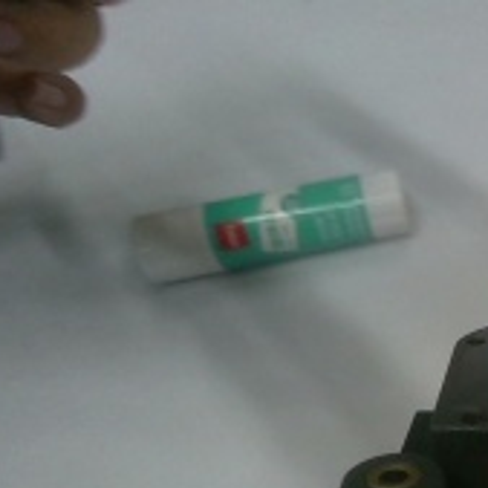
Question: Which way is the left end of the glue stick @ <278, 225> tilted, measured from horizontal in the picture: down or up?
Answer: down

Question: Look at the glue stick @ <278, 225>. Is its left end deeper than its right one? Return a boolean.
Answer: true

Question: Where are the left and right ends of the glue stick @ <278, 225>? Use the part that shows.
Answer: <135, 254> and <404, 199>

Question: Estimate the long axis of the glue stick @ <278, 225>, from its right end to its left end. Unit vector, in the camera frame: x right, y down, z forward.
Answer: [-0.94, 0.24, 0.23]

